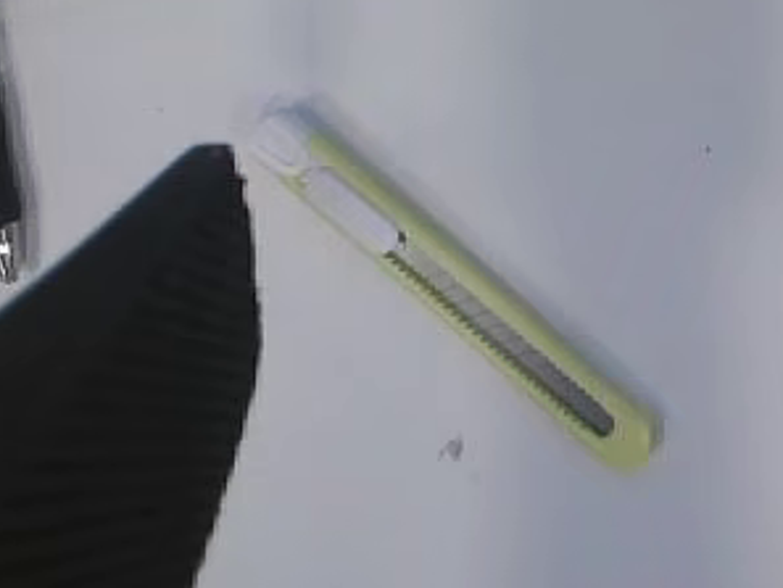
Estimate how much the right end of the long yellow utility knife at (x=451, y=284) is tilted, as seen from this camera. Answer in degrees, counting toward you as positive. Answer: 1
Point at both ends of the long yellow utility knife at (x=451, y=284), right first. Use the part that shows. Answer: (x=648, y=458) and (x=263, y=119)
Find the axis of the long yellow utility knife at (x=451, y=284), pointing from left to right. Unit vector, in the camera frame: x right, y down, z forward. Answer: x=0.76, y=0.65, z=-0.04
